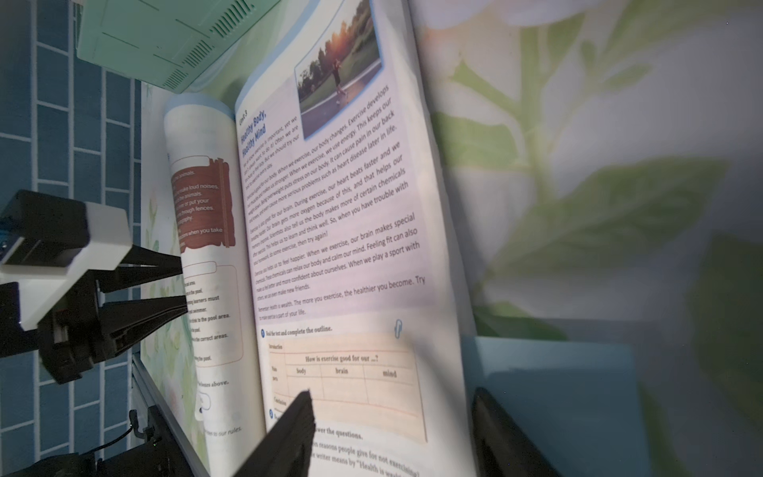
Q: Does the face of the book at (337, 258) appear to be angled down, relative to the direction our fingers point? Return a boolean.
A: False
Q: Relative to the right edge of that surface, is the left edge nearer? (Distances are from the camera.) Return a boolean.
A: False
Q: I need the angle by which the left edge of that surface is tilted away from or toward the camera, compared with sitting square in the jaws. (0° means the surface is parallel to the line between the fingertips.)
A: Away by 38 deg
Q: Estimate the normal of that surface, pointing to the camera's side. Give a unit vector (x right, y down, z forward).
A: x=-0.62, y=0.00, z=-0.79
